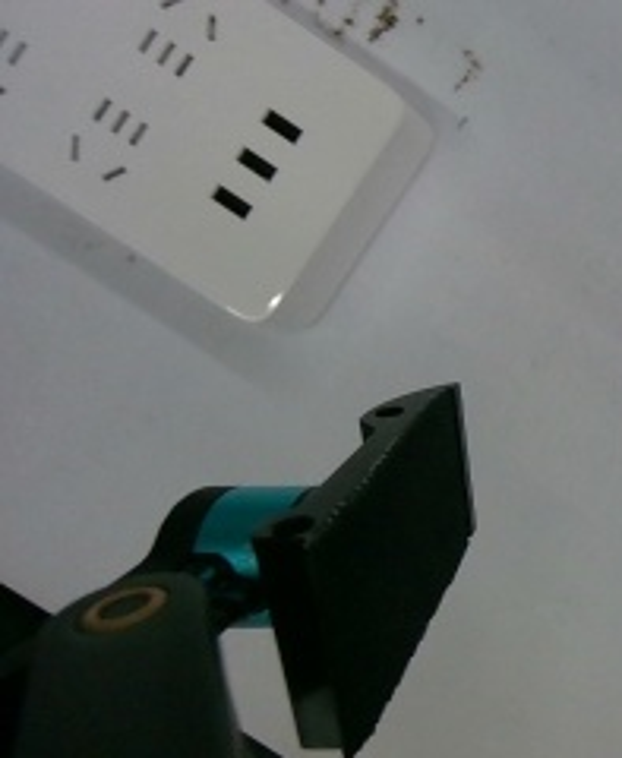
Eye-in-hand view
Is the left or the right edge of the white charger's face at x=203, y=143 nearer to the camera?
the right edge
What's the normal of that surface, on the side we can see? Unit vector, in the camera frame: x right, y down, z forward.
[-0.44, 0.03, -0.90]
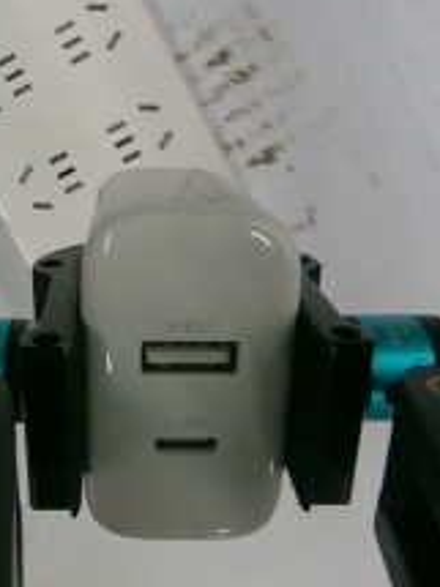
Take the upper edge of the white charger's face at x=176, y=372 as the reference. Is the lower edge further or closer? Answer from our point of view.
further
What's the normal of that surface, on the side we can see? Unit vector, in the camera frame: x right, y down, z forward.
[0.17, 0.29, -0.94]
